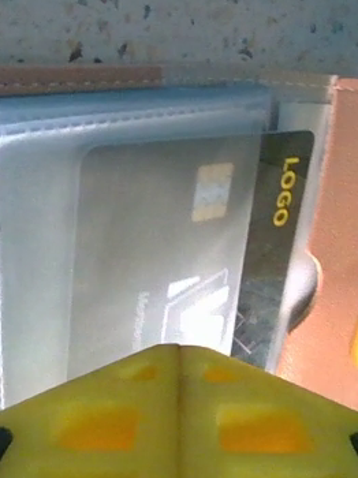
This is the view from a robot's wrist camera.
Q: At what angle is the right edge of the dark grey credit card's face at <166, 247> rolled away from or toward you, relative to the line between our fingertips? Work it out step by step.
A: Normal (right, down, forward): x=0.60, y=0.39, z=-0.70
Line between the fingertips: x=1.00, y=0.00, z=-0.01
Result: 37° away from me.
